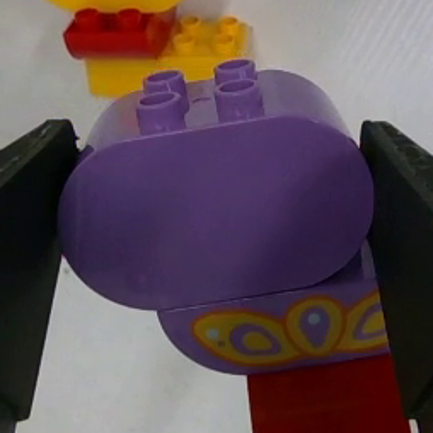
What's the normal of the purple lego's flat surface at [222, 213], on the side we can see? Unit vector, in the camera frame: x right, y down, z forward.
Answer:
x=-0.02, y=0.45, z=-0.89
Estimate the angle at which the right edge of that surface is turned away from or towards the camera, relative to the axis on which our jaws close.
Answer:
1° away
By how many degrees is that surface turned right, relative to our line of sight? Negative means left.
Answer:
-1
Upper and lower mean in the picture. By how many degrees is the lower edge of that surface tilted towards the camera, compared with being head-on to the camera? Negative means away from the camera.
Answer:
-27
